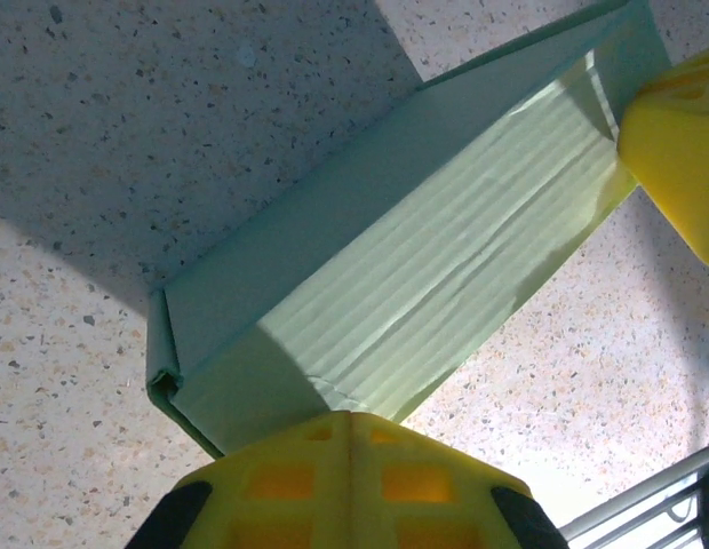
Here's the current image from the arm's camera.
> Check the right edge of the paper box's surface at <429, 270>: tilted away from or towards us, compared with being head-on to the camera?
away from us
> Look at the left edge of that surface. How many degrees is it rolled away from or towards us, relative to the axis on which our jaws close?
23 degrees towards us
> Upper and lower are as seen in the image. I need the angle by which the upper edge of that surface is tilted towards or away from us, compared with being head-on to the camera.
5 degrees towards us
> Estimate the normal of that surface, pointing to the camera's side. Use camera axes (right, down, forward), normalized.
(0.39, 0.08, -0.92)
